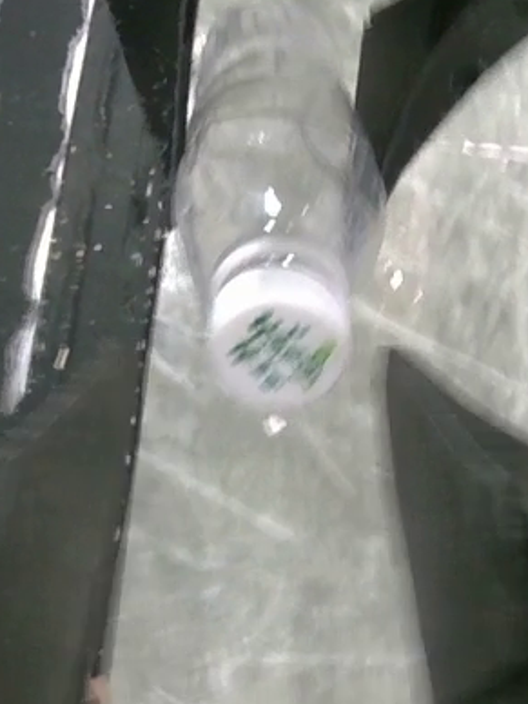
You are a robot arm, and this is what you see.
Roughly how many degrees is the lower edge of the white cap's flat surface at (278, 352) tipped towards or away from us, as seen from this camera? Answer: 38° away from us
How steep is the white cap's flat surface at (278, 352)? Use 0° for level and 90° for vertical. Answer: 44°
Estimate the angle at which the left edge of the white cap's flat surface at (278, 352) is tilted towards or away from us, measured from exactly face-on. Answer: 3° towards us
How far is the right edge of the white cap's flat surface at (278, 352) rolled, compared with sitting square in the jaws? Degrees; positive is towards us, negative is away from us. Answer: -3
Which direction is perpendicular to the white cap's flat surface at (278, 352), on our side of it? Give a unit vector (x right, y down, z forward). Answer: [0.02, 0.61, -0.79]
